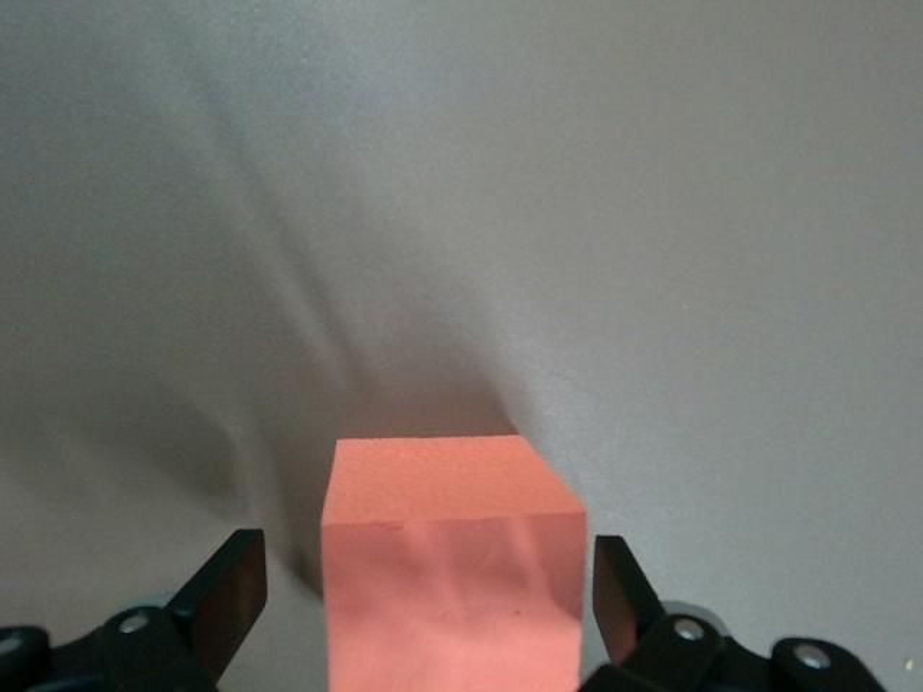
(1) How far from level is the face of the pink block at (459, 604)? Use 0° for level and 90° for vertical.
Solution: 4 degrees
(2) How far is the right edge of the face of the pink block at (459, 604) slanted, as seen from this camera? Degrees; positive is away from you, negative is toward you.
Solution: 10
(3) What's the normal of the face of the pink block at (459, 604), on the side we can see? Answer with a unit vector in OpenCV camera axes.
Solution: x=0.16, y=0.06, z=-0.99
